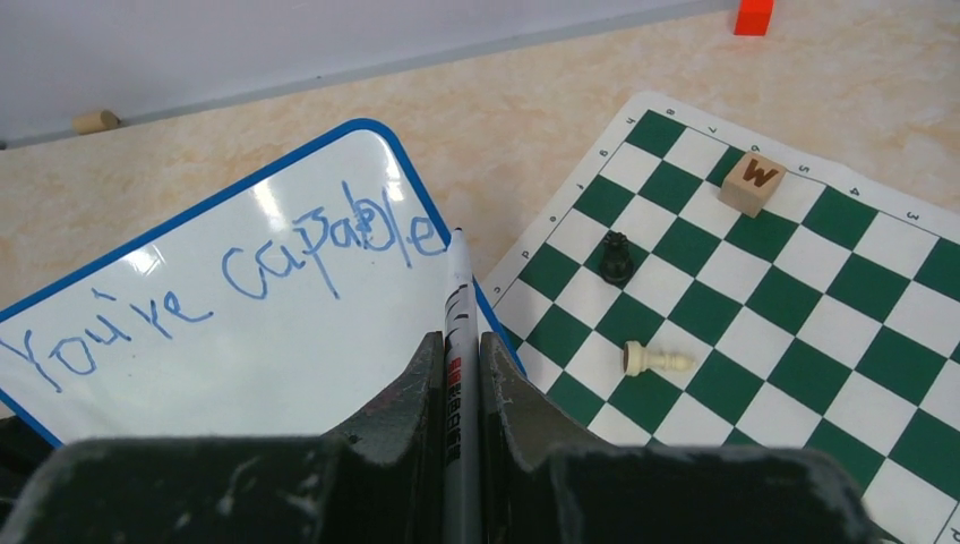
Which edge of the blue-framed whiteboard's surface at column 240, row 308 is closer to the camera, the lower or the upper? the upper edge
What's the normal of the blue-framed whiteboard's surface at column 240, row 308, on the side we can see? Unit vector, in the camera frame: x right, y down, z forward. [0.08, 0.37, -0.93]
